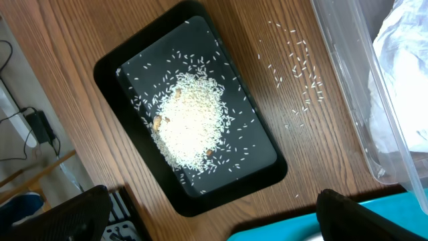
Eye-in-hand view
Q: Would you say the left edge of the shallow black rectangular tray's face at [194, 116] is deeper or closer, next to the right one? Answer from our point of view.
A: deeper
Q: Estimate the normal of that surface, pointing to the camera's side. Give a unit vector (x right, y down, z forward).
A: (-0.16, 0.23, -0.96)
